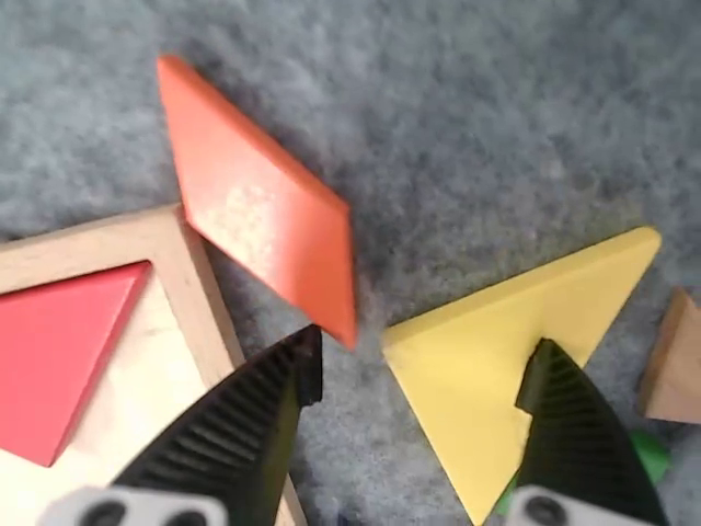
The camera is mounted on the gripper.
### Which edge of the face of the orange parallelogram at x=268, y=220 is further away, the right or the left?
Left.

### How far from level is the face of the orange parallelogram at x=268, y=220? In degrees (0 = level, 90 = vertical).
6°.

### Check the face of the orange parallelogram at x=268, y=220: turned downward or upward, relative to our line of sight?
Down.

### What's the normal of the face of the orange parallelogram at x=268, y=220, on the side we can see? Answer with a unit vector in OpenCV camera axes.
x=-0.09, y=0.44, z=-0.89

